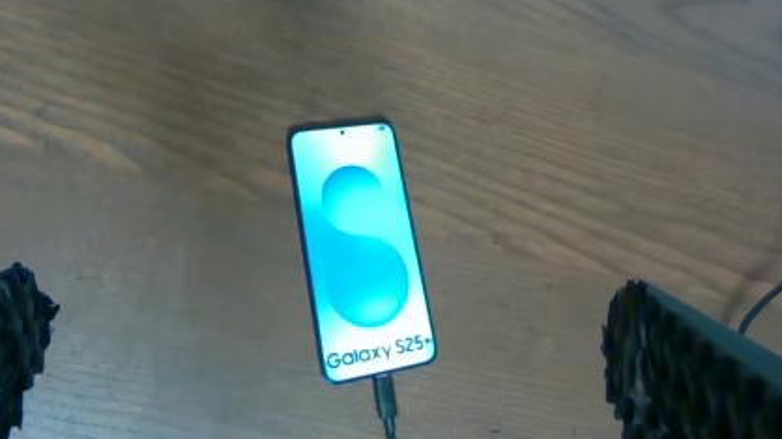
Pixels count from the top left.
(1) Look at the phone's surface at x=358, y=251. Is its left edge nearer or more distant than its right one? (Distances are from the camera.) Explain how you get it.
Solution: Normal (right, down, forward): x=0.35, y=-0.11, z=-0.93
Result: Nearer.
